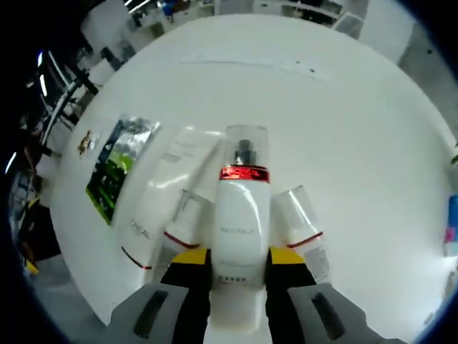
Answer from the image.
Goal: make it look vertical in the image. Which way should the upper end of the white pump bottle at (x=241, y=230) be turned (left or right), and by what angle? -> Turn it 4 degrees left.
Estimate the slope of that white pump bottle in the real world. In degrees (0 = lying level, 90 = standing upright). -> 0 degrees.
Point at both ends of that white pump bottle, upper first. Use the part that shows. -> (x=247, y=125) and (x=234, y=331)
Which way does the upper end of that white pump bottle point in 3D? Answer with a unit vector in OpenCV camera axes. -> (0.08, -0.94, 0.33)
